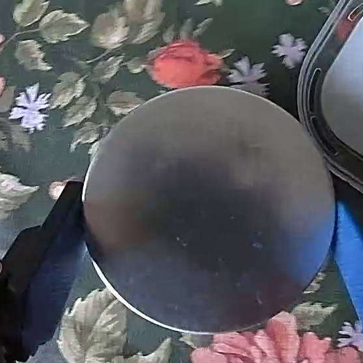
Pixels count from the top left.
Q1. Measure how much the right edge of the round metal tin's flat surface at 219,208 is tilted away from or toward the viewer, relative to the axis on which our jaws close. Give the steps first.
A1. Normal (right, down, forward): (-0.05, -0.02, -1.00)
Line between the fingertips: (1.00, 0.01, -0.05)
Result: 0 degrees

